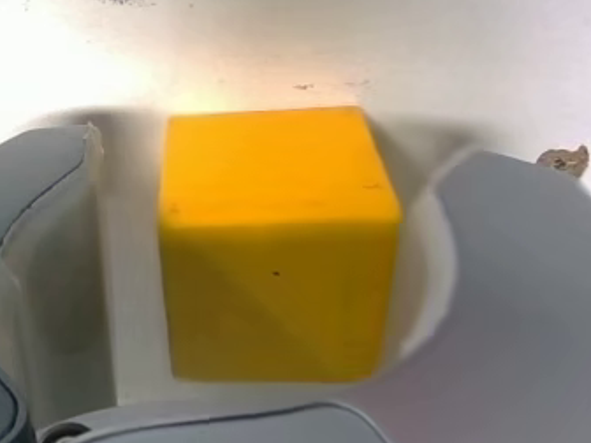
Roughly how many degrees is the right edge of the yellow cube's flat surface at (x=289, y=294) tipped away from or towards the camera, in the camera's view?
6° away

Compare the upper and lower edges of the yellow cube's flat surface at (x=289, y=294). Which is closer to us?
Upper

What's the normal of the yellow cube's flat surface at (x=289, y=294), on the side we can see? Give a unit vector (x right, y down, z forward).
[0.09, 0.53, -0.84]

